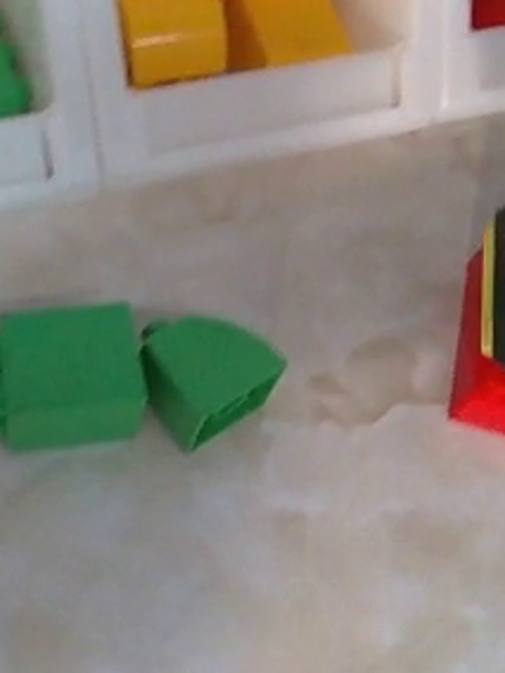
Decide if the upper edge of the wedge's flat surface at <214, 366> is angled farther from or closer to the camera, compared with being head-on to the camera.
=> farther
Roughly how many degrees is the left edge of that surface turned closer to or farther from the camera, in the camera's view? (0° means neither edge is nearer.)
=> closer by 12°
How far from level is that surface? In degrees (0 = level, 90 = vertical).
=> 0°
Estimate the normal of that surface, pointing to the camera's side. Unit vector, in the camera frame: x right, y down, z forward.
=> x=0.22, y=-0.45, z=-0.87
